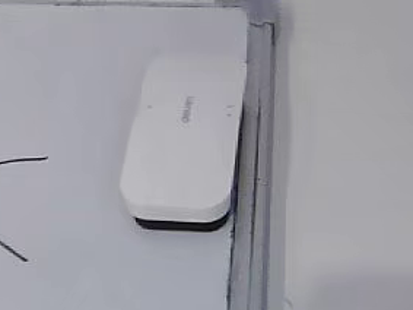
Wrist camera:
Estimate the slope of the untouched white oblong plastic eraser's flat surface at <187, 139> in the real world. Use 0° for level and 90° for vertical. 4°
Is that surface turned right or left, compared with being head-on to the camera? left
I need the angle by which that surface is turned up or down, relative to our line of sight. 48° up
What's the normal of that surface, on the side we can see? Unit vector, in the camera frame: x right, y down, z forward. x=-0.10, y=-0.73, z=-0.68
